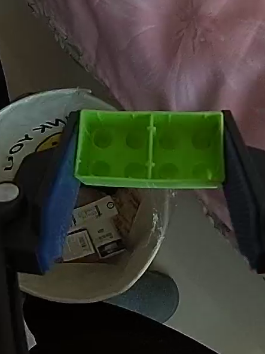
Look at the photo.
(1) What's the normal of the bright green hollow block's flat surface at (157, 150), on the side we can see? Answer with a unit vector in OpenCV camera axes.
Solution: x=-0.13, y=-0.12, z=-0.98
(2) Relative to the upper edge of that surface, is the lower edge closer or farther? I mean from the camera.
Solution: closer
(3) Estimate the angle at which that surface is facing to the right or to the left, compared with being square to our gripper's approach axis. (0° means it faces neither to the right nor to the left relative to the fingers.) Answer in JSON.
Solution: {"direction": "left", "degrees": 7}
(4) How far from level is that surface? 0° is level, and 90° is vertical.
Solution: 10°
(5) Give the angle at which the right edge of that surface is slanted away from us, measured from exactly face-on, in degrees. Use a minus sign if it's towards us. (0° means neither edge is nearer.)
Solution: -4
